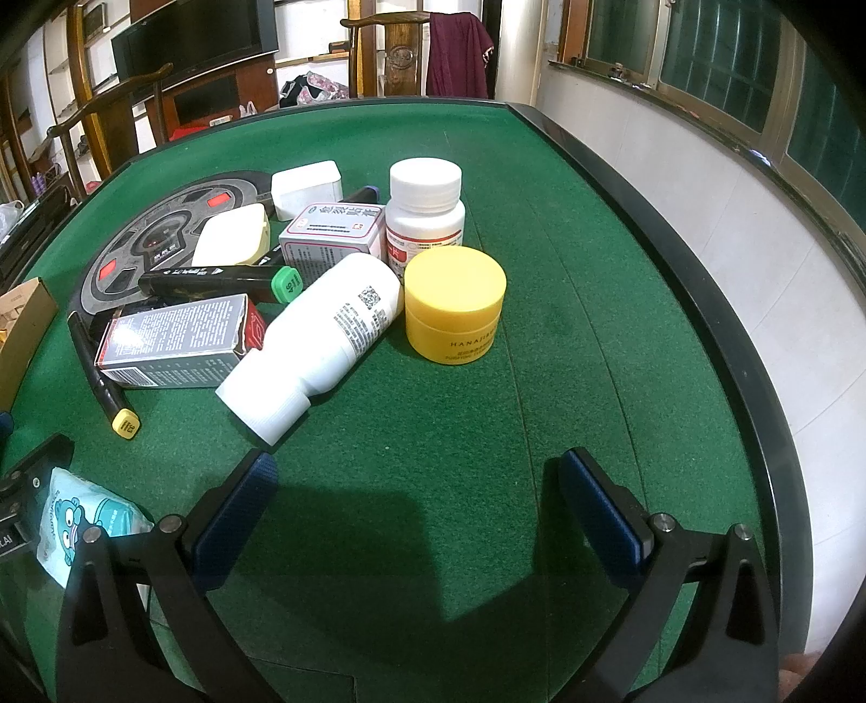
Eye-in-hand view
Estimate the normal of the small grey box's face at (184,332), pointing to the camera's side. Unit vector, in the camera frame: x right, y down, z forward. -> x=0.04, y=-0.44, z=-0.90
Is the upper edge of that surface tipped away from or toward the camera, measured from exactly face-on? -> away
